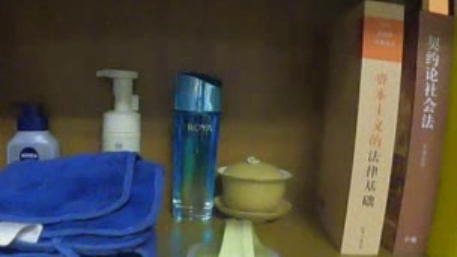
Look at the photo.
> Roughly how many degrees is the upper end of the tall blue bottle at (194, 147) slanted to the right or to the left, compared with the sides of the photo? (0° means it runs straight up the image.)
right by 3 degrees
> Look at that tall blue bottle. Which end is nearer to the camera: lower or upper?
upper
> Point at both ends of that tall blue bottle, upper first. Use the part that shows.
(198, 72) and (191, 221)
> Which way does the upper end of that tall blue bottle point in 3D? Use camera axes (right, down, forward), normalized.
(0.06, -0.99, -0.16)
